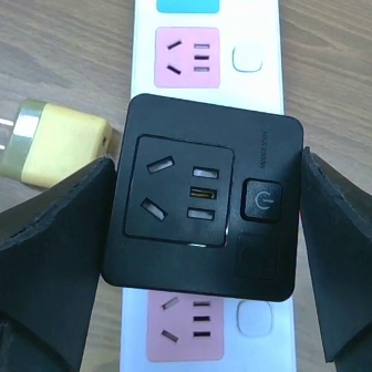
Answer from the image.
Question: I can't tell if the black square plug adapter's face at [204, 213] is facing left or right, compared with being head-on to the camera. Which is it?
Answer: Right

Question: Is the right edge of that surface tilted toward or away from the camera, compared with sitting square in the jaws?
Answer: Away

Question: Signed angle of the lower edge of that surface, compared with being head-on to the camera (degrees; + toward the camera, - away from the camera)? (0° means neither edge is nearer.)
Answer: 1

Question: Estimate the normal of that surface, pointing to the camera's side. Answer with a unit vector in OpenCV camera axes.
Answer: [0.10, -0.07, -0.99]

